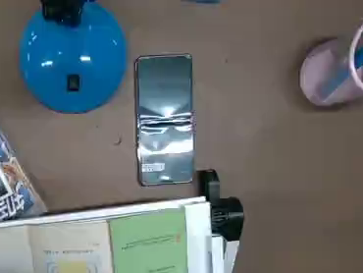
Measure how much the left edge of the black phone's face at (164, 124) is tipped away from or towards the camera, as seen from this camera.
Towards by 13°.
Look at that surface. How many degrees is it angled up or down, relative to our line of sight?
Up by 5°.
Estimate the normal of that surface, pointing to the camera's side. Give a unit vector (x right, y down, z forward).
x=0.27, y=-0.05, z=-0.96
